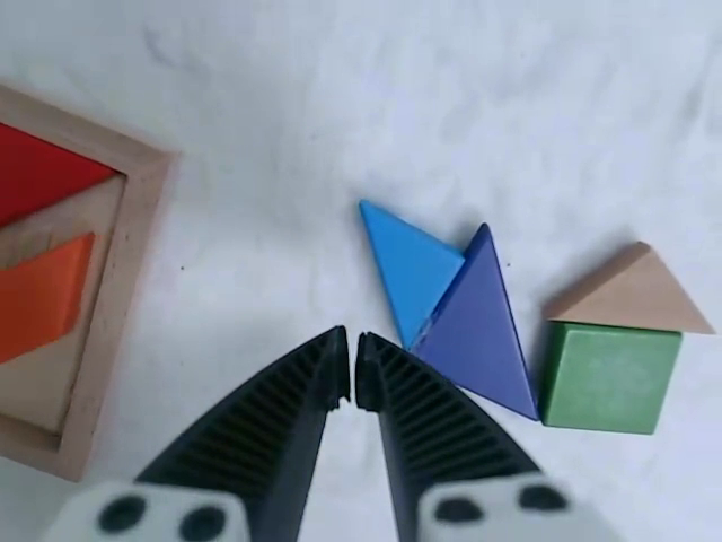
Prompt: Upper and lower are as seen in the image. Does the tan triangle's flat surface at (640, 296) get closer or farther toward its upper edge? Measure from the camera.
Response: Closer.

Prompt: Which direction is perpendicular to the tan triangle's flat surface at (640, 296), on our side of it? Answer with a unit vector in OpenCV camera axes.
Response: [-0.06, 0.28, -0.96]

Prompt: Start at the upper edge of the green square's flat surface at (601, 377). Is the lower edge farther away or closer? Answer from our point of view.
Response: Farther away.

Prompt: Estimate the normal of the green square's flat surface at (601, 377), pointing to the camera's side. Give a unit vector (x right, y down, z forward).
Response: [-0.04, 0.30, -0.95]

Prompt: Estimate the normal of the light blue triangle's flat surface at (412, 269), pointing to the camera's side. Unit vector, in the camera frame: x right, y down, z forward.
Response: [-0.05, 0.30, -0.95]

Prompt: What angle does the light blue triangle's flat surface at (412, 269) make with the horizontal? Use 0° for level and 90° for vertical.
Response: 1°.

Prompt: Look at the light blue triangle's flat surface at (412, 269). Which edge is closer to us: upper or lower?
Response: The upper edge.

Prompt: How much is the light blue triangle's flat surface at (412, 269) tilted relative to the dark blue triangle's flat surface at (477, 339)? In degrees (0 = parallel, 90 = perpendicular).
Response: 3°.

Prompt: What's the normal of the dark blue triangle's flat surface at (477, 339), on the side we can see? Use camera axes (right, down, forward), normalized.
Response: [-0.01, 0.30, -0.95]

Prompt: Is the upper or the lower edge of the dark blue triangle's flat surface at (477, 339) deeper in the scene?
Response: The lower edge.

